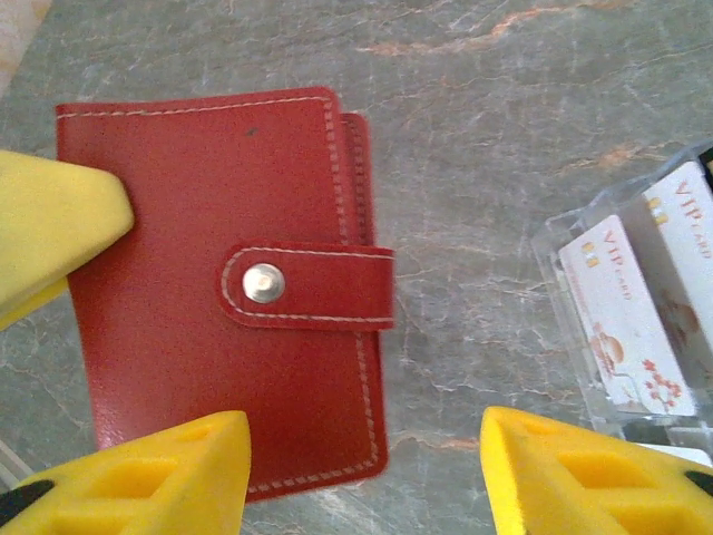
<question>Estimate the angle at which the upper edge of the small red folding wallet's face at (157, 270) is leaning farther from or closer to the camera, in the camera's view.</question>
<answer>3° farther</answer>
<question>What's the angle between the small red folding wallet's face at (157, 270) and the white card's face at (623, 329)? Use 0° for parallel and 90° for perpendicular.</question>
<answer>83°</answer>
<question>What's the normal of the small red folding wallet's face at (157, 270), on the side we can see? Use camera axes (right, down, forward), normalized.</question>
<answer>[-0.05, -0.05, -1.00]</answer>
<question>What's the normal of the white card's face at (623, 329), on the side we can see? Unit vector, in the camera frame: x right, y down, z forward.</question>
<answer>[-0.98, 0.19, -0.08]</answer>
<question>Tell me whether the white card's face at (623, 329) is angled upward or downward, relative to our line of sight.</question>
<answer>Down</answer>
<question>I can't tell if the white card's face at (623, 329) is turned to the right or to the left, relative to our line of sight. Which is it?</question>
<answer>Left</answer>
